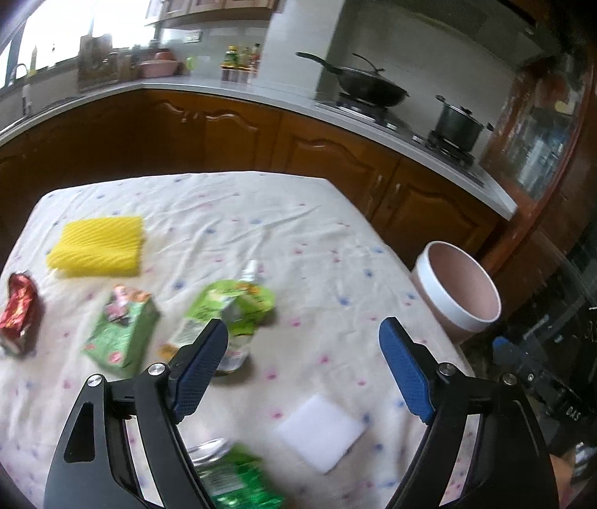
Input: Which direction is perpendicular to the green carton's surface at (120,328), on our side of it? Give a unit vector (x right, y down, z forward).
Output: [0.21, -0.74, -0.64]
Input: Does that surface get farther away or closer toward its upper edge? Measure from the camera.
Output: farther away
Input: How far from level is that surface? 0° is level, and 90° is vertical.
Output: 3 degrees
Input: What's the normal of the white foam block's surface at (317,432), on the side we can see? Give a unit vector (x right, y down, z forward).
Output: [0.21, -0.71, -0.68]
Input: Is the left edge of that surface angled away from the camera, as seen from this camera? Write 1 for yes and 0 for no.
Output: 0
